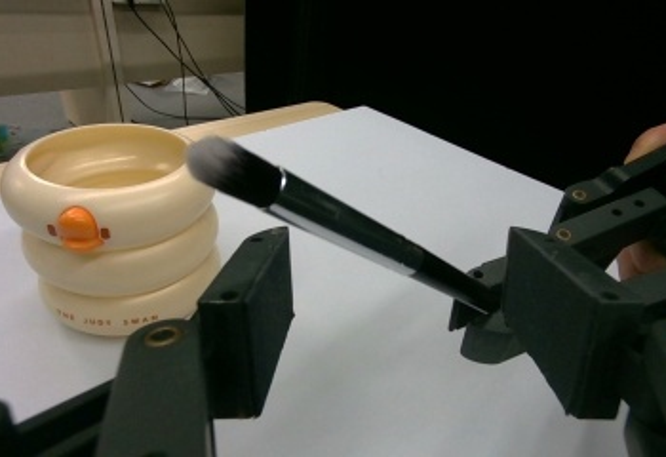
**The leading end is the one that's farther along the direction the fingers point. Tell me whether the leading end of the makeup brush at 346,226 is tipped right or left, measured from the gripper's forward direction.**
Right

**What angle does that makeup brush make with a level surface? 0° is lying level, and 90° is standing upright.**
34 deg

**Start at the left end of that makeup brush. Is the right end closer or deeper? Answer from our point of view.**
Deeper

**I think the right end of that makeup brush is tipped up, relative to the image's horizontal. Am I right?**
No

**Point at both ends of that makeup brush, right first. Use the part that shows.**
498,305 and 190,146

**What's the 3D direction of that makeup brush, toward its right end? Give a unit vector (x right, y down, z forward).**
(0.72, 0.36, 0.60)

